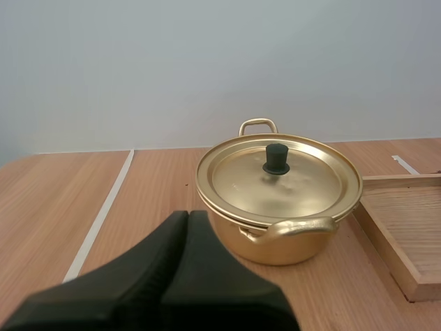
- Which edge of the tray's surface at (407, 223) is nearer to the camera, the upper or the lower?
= lower
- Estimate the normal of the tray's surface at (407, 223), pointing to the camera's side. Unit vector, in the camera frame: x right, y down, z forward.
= [-0.04, -0.85, -0.53]
